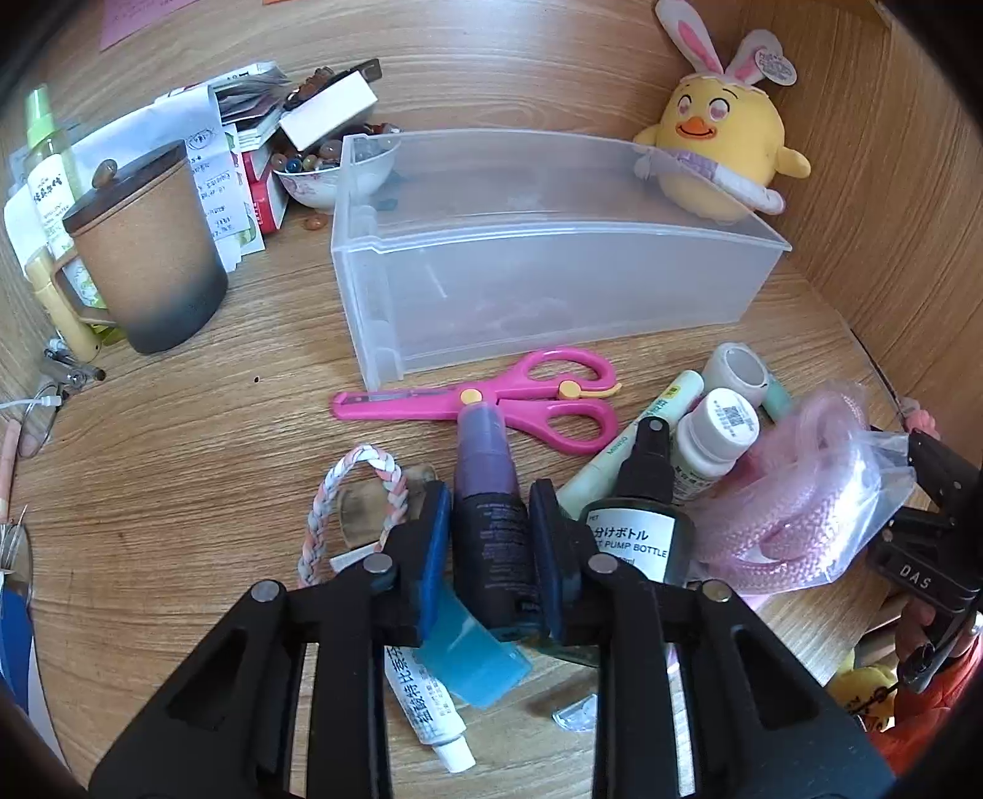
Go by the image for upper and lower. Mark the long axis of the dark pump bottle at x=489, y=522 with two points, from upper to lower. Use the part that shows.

x=479, y=403 and x=499, y=641

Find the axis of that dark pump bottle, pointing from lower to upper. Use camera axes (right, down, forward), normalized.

x=-0.07, y=-0.60, z=0.80

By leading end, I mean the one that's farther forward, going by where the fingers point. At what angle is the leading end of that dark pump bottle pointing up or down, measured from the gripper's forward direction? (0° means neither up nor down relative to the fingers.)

up by 21 deg

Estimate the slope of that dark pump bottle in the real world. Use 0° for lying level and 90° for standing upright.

17 deg

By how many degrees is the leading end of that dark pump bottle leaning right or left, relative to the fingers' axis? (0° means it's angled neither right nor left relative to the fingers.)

left by 4 deg

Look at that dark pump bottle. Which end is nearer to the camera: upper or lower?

the lower end

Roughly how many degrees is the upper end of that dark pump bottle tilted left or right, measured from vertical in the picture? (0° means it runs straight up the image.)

left by 5 deg

